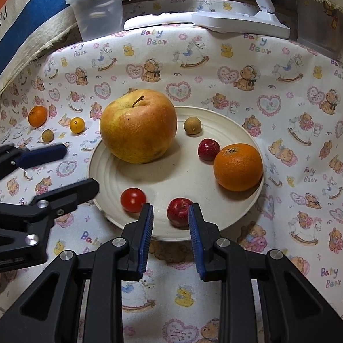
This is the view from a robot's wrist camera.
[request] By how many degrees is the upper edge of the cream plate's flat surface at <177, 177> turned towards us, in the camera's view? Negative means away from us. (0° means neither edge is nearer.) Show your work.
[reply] Normal (right, down, forward): [-0.06, -0.61, -0.79]
Result: -36
